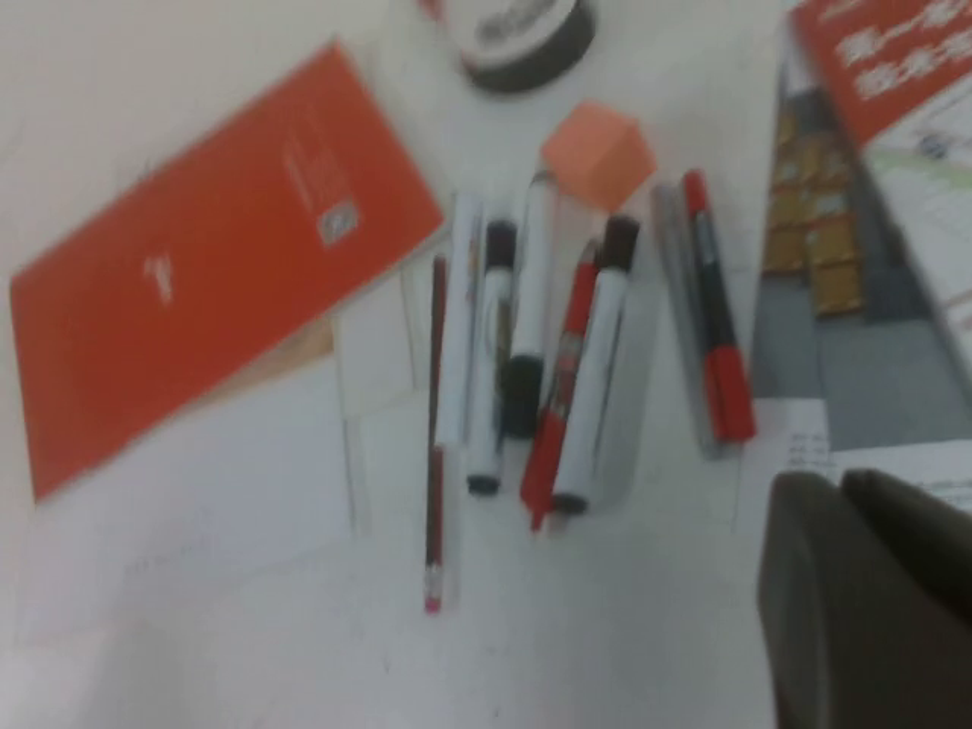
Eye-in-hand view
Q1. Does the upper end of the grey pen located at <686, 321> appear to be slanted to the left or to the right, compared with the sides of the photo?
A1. Left

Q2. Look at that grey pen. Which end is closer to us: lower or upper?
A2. Lower

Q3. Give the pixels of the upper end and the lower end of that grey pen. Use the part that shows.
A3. <665, 183> and <708, 458>

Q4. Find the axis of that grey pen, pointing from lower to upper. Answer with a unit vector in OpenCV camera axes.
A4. x=-0.02, y=-0.86, z=0.52

